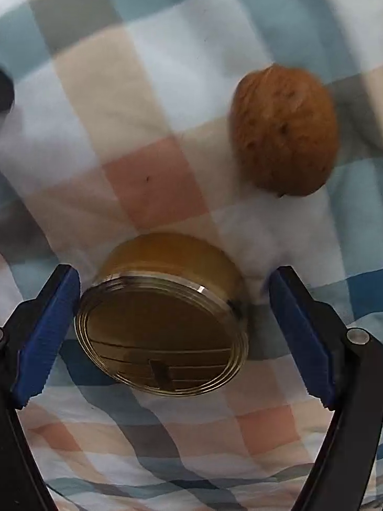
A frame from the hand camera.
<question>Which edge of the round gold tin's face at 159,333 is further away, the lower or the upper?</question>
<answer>Lower</answer>
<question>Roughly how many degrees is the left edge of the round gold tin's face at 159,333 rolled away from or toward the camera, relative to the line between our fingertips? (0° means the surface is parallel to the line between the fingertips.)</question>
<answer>Away by 10°</answer>
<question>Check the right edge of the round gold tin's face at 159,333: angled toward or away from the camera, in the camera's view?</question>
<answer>Toward</answer>
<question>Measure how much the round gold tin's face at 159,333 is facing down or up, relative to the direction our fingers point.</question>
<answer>Down by 3°</answer>
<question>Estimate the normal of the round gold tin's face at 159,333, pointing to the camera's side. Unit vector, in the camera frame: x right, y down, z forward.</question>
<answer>[-0.12, 0.50, -0.86]</answer>
